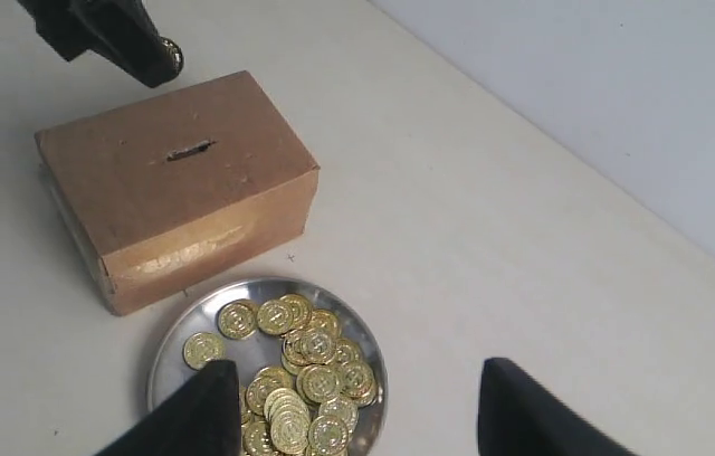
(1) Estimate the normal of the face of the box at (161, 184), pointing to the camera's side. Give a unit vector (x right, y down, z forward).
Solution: [0.19, -0.55, -0.81]
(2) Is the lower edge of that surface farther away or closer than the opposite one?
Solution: closer
